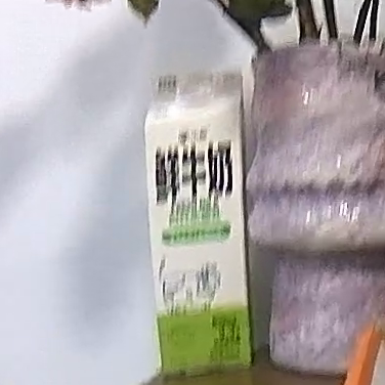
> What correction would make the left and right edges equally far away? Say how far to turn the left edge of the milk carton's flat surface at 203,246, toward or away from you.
turn it toward me by 7 degrees
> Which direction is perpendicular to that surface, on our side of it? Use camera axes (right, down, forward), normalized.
x=-0.13, y=0.03, z=-0.99
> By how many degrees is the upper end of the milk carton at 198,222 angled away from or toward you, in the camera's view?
toward me by 3 degrees
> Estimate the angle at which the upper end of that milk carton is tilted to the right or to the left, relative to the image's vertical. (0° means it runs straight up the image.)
to the left by 2 degrees
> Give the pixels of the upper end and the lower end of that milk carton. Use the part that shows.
197,74 and 206,371
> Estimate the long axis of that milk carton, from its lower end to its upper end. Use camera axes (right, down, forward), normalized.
x=-0.06, y=-1.00, z=-0.02
